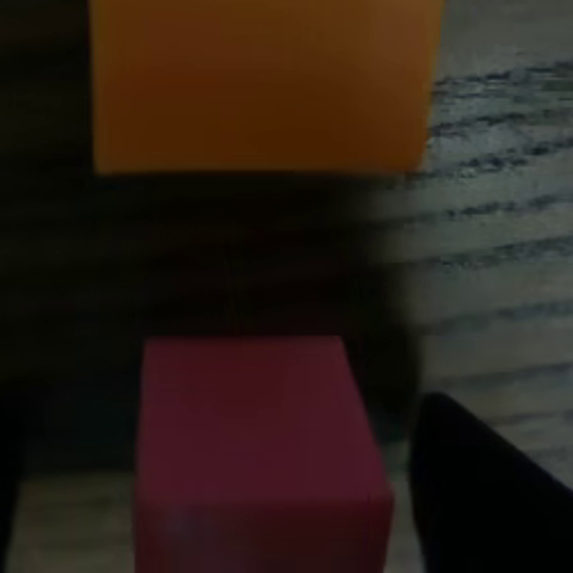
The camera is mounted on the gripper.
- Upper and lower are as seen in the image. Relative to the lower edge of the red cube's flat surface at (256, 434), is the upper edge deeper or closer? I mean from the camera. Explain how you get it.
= Normal (right, down, forward): [0.04, -0.84, -0.54]
Result: Deeper
